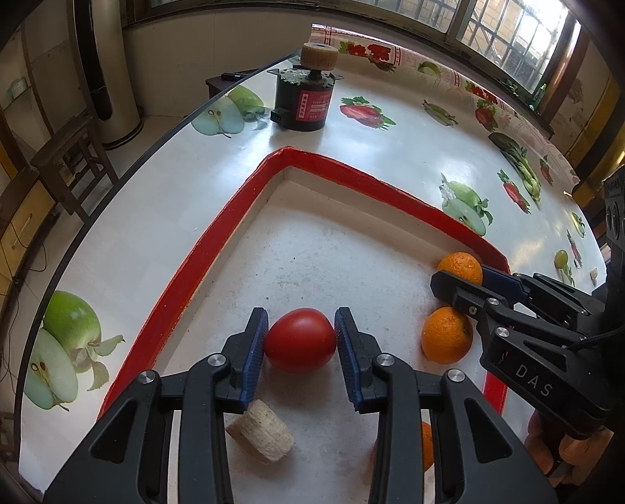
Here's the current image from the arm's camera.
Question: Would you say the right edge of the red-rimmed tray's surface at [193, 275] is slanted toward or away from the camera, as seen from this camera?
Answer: away from the camera

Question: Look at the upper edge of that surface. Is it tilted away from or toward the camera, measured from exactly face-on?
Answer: toward the camera

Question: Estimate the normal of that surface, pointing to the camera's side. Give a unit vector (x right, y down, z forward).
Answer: (0.92, 0.29, -0.25)

